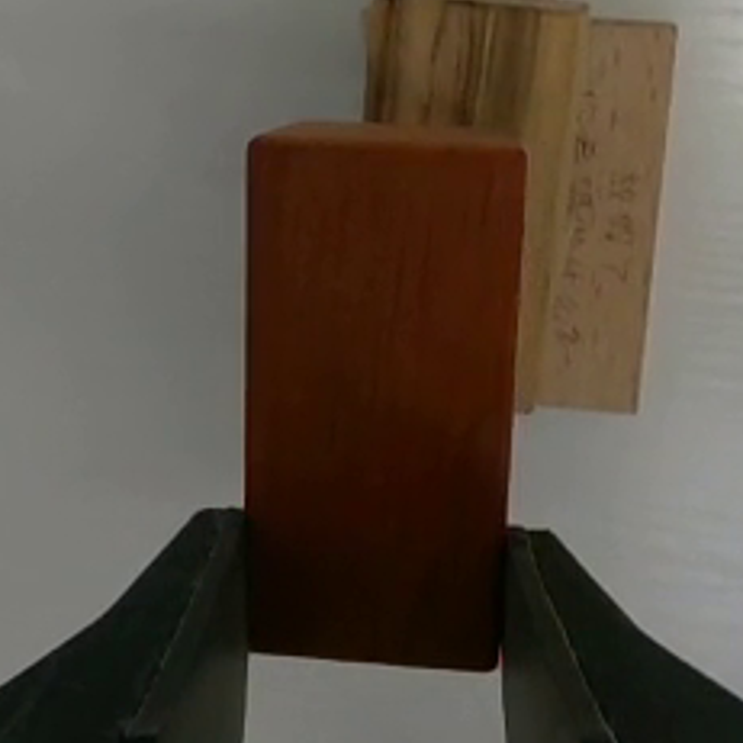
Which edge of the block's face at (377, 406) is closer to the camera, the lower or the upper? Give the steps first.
Normal (right, down, forward): (-0.12, 0.25, -0.96)
Result: The upper edge.
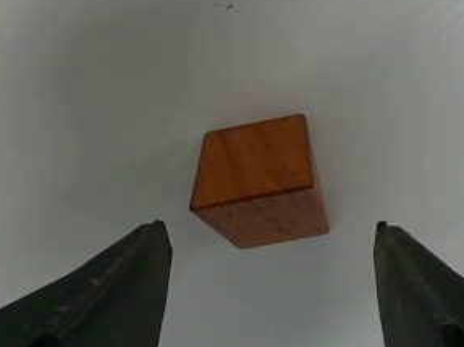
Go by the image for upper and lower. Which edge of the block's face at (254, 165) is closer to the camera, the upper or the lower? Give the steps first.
Normal (right, down, forward): (-0.24, -0.83, -0.51)
Result: The lower edge.
